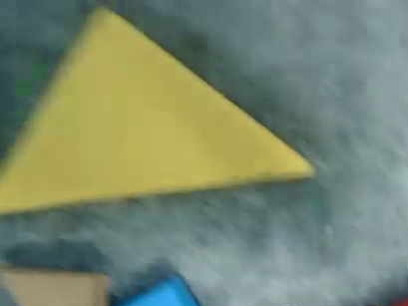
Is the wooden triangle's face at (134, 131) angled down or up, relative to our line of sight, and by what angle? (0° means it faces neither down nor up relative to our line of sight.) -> 3° down
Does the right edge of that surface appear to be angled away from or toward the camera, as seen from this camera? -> toward
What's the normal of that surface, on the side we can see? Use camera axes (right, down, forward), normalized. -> x=-0.28, y=0.08, z=-0.96
